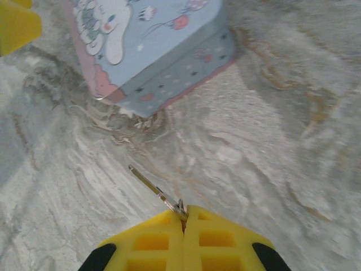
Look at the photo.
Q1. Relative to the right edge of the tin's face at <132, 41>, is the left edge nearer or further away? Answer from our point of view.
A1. Further away.

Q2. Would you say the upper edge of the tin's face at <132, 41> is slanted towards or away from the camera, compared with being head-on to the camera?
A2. Away.

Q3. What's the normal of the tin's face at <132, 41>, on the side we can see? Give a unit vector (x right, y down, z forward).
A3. x=-0.41, y=-0.17, z=-0.89

